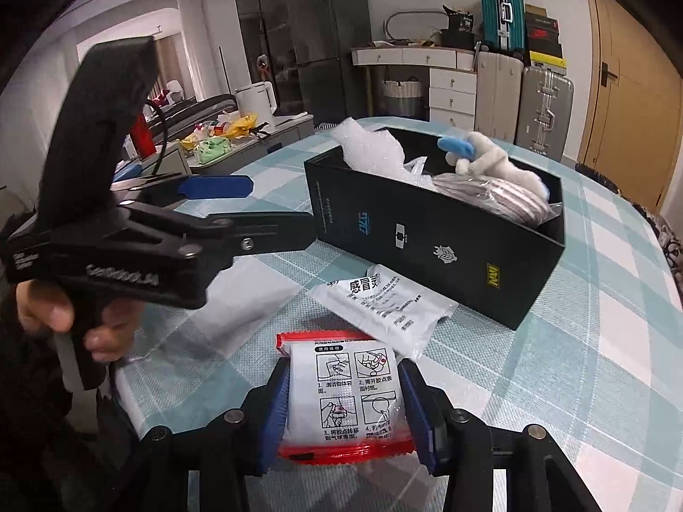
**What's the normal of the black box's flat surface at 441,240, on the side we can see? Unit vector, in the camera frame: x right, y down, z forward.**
[-0.61, 0.55, -0.57]

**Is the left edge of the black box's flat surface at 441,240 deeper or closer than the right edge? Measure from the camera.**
deeper

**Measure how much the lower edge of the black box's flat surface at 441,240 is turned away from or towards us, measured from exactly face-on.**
away by 32 degrees

